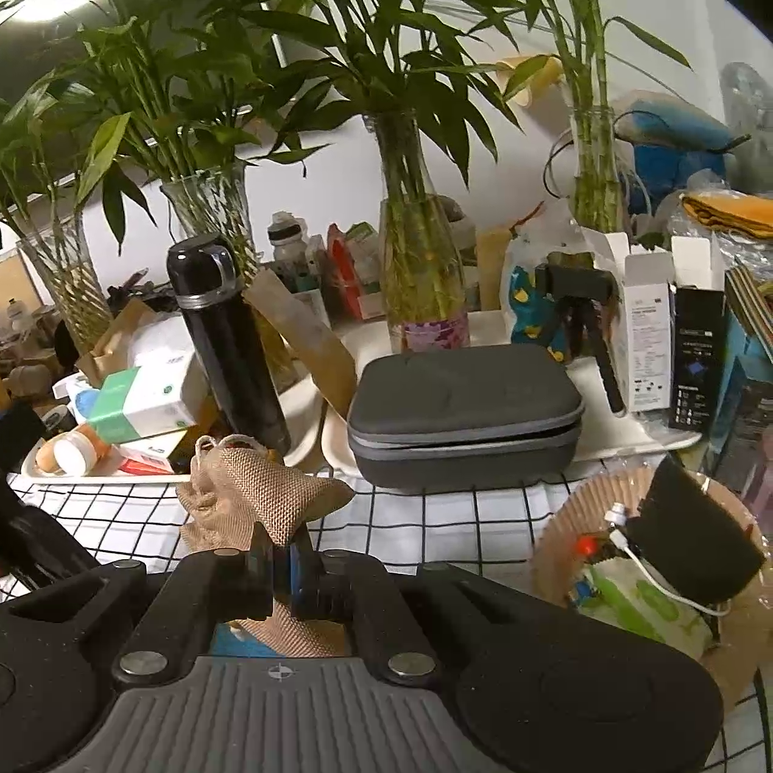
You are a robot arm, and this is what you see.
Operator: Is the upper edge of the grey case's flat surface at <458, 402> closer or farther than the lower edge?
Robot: farther
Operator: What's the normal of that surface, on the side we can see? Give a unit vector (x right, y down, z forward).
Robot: x=-0.18, y=-0.84, z=-0.51
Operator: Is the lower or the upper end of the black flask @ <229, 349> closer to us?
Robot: upper
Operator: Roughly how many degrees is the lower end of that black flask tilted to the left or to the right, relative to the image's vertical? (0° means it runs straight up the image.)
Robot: 21 degrees right
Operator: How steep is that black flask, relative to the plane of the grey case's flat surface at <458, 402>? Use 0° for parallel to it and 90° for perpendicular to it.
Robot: 83 degrees
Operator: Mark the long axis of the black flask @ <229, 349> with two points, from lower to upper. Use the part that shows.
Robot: <271, 460> and <188, 239>
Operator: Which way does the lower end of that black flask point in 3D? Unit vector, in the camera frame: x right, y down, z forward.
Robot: x=0.11, y=0.79, z=0.60
